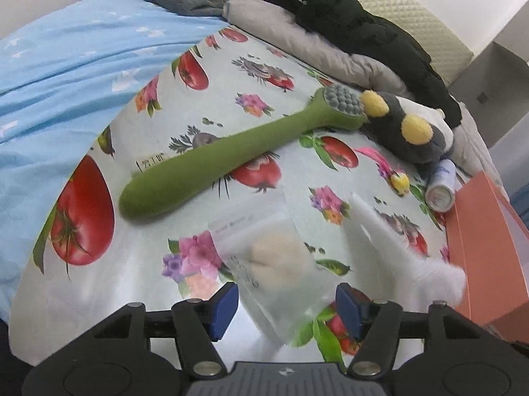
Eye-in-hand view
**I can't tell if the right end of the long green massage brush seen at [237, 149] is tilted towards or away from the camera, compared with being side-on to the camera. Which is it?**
Away

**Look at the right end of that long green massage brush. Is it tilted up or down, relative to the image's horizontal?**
Up

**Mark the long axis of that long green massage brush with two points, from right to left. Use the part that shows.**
[359, 97] and [122, 215]

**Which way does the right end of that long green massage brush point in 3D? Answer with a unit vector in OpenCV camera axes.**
[0.56, -0.44, 0.70]

